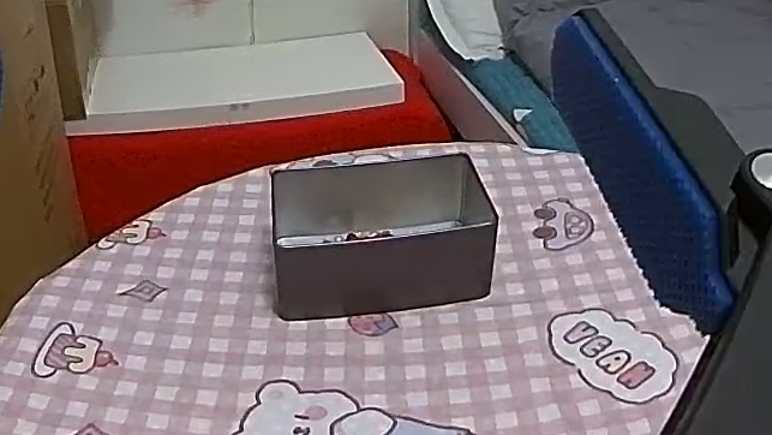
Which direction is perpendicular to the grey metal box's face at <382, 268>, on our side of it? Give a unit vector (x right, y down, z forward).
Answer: x=0.16, y=0.56, z=-0.81
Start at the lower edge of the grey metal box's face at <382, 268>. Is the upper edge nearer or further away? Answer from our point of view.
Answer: Nearer
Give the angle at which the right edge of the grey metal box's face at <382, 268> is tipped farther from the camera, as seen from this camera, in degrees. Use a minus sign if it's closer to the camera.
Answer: 11
